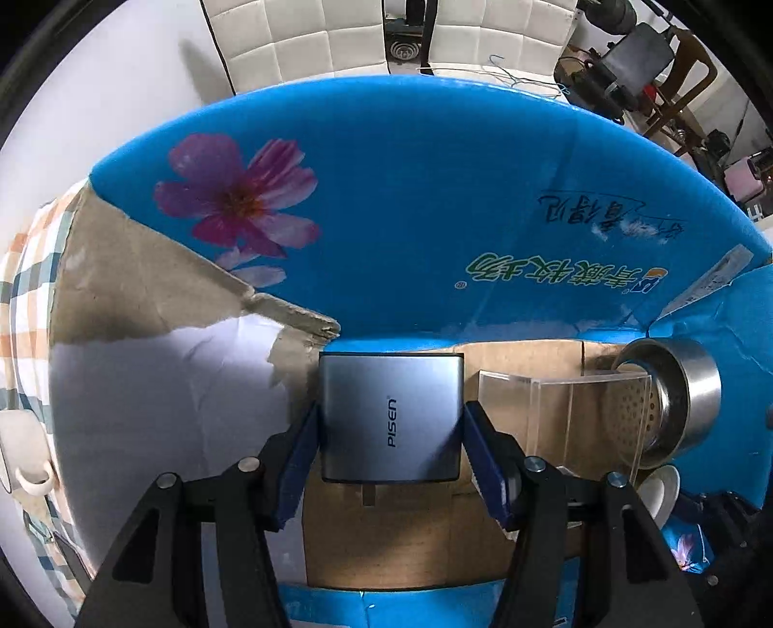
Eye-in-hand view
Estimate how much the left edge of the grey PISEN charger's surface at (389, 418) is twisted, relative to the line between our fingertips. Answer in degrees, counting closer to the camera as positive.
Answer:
1
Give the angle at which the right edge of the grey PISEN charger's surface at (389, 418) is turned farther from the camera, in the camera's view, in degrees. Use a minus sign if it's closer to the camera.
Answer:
2
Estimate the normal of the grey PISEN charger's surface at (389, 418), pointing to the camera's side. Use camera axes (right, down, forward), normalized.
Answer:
[0.03, -0.17, -0.98]
